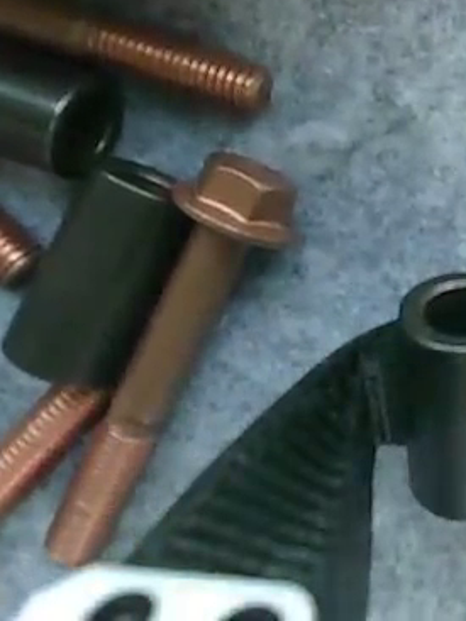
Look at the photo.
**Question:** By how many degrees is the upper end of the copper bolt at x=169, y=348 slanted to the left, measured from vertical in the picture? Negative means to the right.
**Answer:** -25

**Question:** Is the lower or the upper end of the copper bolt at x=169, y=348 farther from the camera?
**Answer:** The lower end.

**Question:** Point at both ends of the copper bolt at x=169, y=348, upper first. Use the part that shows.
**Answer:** x=257, y=162 and x=69, y=565

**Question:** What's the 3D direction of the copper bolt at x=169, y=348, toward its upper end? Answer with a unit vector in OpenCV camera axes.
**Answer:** [0.36, -0.84, -0.41]

